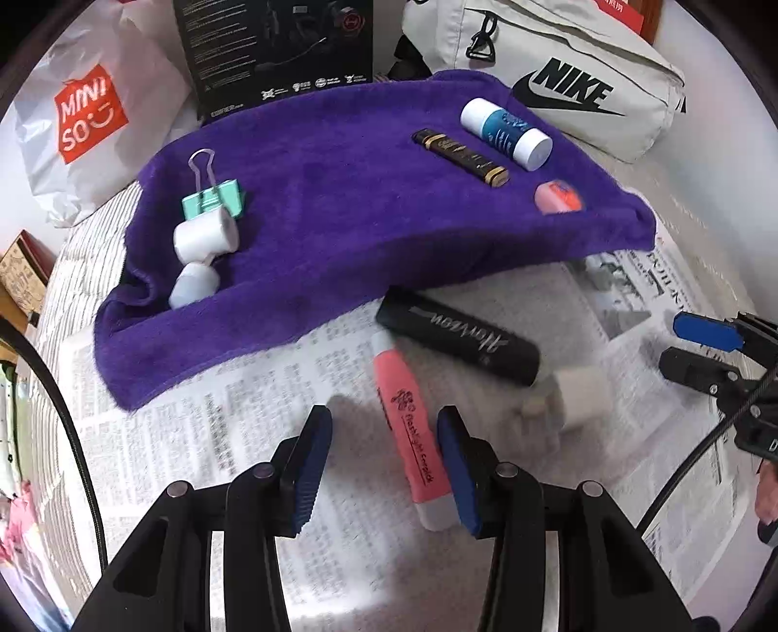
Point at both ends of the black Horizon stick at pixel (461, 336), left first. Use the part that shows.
(382, 299) and (538, 374)
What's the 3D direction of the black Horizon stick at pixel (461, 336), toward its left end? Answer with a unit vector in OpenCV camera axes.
x=-0.89, y=-0.42, z=0.16
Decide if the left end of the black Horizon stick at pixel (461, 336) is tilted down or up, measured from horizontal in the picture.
up
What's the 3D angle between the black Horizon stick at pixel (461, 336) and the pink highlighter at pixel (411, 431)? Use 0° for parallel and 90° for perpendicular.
48°
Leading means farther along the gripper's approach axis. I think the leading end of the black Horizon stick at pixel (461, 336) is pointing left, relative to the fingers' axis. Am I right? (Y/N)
Y
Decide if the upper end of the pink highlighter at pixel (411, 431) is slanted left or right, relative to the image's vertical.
left
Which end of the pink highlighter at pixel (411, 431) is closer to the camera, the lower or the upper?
lower
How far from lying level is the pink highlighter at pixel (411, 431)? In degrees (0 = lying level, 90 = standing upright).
4°
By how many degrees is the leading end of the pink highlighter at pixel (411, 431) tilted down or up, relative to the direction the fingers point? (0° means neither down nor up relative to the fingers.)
46° up
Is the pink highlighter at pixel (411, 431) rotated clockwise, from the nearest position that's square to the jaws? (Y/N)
N
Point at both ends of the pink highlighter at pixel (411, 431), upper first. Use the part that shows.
(379, 331) and (443, 530)
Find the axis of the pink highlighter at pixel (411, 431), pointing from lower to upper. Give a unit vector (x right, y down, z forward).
x=-0.28, y=-0.81, z=0.52
